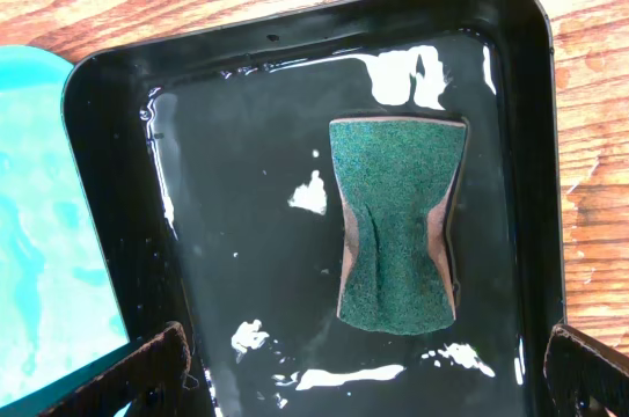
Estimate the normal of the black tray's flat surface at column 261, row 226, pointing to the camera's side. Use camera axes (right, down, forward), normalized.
[-0.23, 0.21, -0.95]
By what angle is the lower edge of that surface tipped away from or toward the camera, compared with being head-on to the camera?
away from the camera by 16 deg
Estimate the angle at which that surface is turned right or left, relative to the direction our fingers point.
left by 6 deg
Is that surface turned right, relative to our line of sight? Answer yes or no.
no
